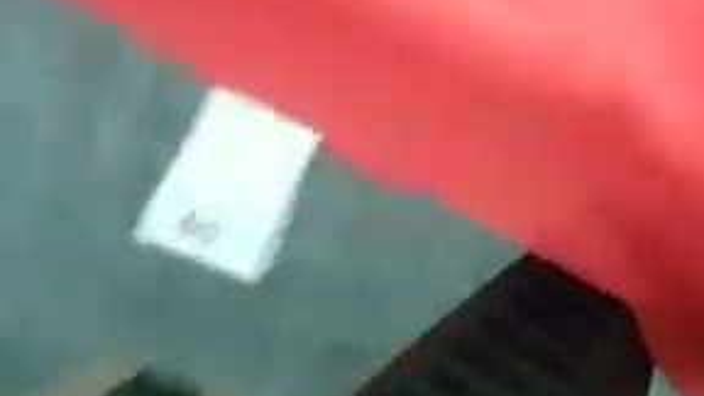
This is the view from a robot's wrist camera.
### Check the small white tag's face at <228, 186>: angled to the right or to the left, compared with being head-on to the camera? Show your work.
Normal (right, down, forward): (-0.30, 0.49, -0.82)
Result: Left.

